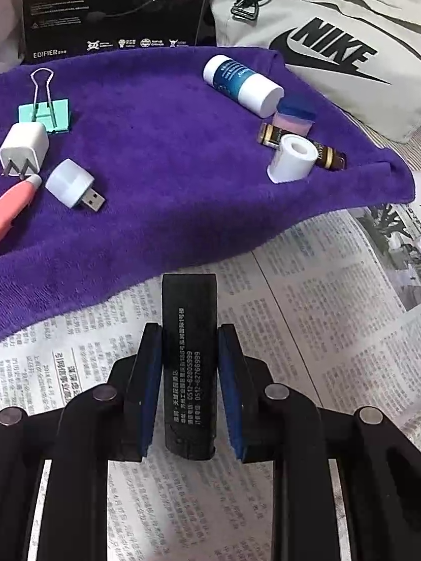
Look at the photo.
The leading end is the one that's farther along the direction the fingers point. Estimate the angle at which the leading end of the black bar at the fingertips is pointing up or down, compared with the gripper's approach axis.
Up by 63°.
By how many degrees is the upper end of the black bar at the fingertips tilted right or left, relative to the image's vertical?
Right by 2°.
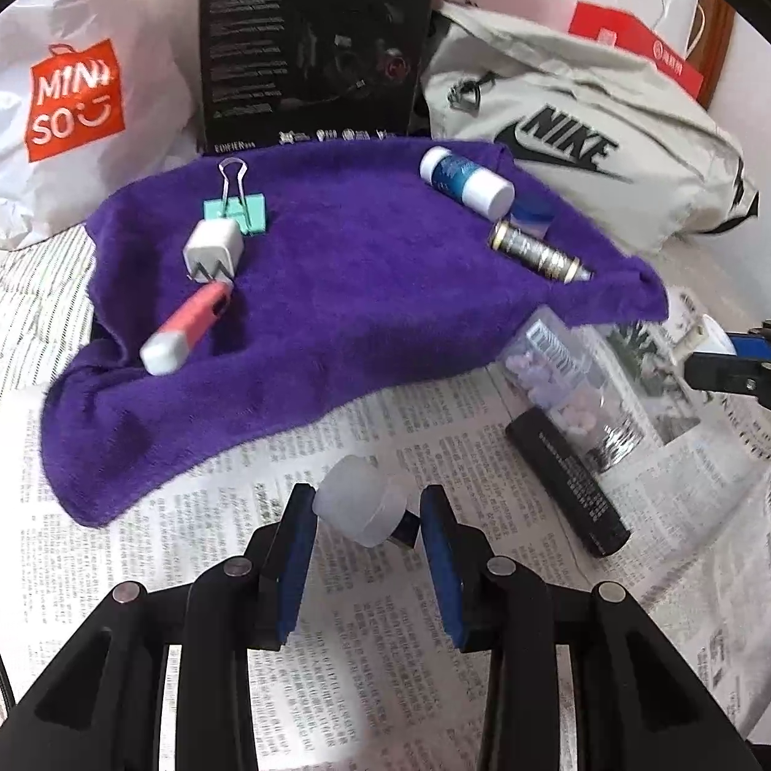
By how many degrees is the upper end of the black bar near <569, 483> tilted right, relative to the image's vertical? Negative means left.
-32
